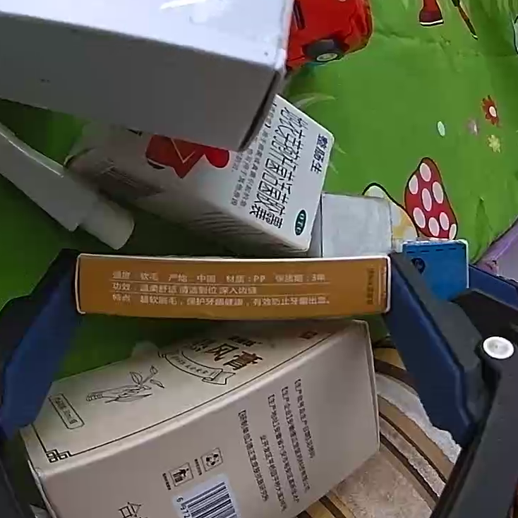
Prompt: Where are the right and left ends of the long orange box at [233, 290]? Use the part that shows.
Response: [391, 284] and [74, 283]

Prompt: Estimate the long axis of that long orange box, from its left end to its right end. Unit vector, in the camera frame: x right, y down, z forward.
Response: (0.99, 0.00, 0.13)

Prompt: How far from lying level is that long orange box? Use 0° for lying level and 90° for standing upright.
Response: 30 degrees

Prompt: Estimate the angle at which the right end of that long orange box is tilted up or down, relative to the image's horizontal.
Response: 0 degrees

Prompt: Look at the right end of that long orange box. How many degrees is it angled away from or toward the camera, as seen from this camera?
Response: away from the camera by 5 degrees

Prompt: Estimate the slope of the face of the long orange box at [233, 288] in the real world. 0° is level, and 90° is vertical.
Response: 30 degrees

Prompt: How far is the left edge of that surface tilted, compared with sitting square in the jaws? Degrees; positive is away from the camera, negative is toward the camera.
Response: -3

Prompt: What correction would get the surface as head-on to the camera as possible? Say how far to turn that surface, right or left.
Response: turn it left by 4 degrees

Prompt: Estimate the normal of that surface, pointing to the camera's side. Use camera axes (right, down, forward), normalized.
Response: (0.13, 0.02, -0.99)

